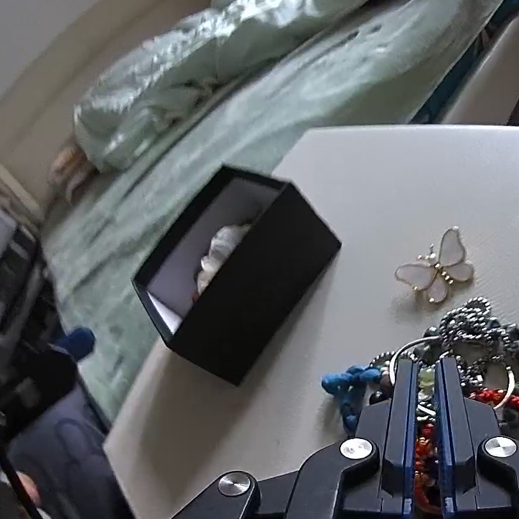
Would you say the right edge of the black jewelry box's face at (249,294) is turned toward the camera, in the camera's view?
No.
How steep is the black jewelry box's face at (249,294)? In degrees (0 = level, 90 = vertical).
89°.
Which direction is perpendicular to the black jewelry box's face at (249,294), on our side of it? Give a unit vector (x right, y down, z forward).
(0.47, 0.29, -0.83)
